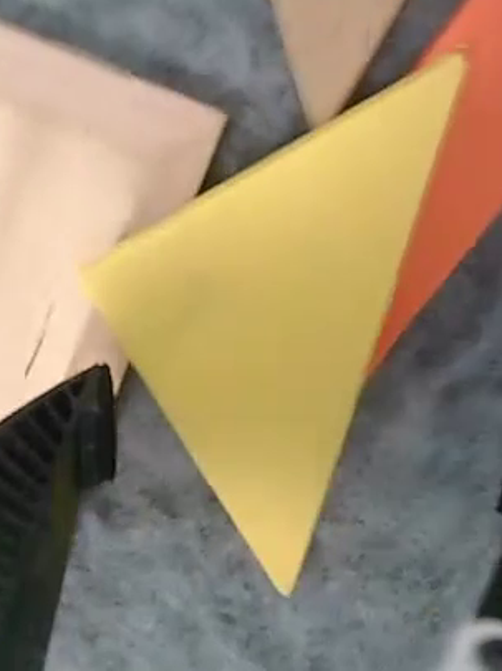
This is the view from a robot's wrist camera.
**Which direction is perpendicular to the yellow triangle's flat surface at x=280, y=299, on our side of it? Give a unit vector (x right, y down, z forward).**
(0.04, 0.28, -0.96)

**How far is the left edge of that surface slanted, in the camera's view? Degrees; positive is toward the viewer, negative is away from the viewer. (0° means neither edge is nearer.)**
5

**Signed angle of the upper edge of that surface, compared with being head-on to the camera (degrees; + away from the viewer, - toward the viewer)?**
-13

